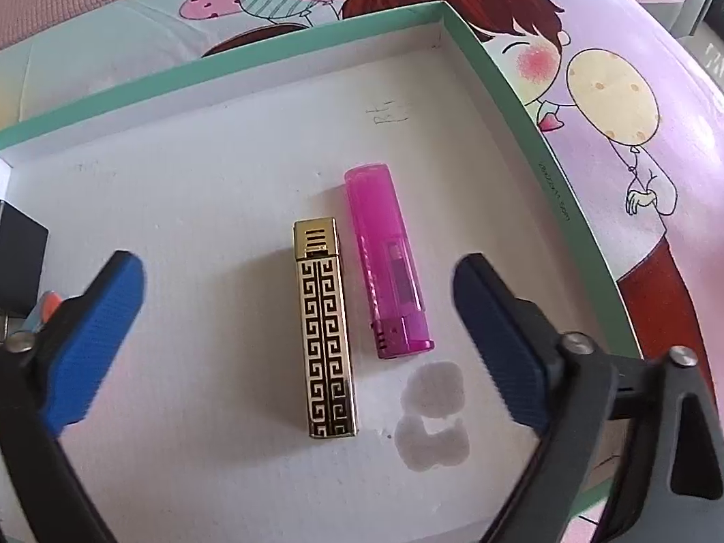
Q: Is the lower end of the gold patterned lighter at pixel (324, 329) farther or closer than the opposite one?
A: Closer.
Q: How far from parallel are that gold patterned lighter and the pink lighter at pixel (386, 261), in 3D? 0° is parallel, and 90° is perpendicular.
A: 5°.
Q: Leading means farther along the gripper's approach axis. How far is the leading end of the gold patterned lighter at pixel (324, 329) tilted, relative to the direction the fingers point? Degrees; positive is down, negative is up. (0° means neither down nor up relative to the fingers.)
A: -40
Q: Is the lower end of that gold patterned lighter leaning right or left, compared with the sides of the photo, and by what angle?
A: Right by 5°.
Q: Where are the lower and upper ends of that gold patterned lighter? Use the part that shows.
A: (333, 439) and (314, 218)
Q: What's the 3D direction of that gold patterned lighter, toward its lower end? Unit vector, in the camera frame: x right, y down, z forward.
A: [0.13, 0.95, -0.28]
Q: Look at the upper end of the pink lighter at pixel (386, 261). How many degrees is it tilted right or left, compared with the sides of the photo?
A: Left by 13°.
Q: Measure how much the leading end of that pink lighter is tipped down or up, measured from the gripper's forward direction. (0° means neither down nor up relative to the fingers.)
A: Up by 37°.
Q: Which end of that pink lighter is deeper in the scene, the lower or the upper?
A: The upper end.
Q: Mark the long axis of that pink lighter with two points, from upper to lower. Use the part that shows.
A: (362, 165) and (407, 356)
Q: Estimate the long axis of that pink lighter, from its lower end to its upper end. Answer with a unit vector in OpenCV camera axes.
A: [-0.20, -0.93, 0.31]
